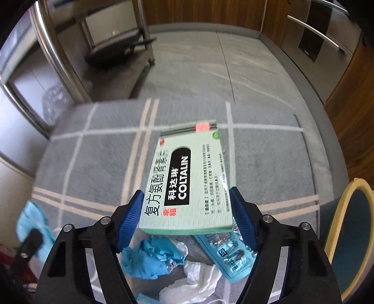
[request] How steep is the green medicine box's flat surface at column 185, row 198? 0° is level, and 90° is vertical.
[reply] 15°
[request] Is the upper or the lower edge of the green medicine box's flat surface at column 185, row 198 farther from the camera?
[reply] Upper
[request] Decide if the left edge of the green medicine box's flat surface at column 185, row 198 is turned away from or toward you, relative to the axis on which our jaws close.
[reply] Away
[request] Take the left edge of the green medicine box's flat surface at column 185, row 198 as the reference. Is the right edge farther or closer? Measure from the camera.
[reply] Closer
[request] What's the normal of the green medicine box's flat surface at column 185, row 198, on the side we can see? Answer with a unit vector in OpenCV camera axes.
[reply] [-0.14, -0.65, -0.75]
